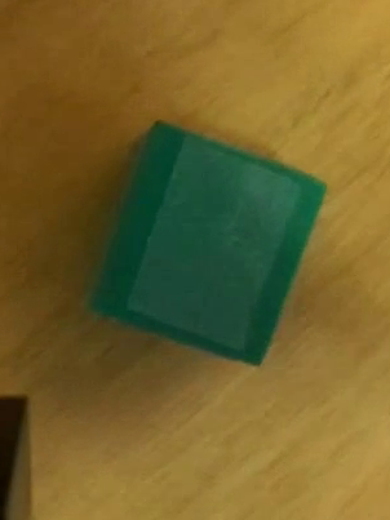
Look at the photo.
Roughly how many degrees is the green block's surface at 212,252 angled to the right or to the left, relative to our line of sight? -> to the right by 8°
